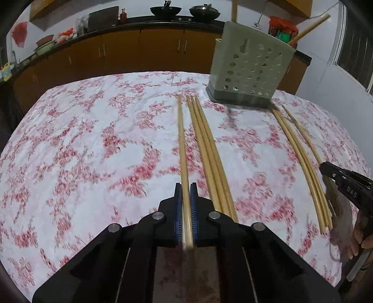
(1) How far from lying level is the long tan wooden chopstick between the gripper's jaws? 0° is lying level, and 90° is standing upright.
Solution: 1 degree
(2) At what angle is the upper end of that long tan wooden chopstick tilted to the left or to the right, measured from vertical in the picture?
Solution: 4 degrees left
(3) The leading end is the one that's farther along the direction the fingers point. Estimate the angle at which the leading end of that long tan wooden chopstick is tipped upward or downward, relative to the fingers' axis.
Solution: 35 degrees up
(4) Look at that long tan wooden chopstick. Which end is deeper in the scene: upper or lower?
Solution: upper
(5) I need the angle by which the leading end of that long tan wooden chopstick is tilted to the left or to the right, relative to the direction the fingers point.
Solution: 4 degrees left
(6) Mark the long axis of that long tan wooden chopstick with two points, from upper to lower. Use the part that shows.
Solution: column 179, row 95 and column 189, row 249
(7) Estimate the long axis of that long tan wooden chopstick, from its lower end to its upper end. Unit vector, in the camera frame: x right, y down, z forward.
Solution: (-0.07, -0.77, 0.63)
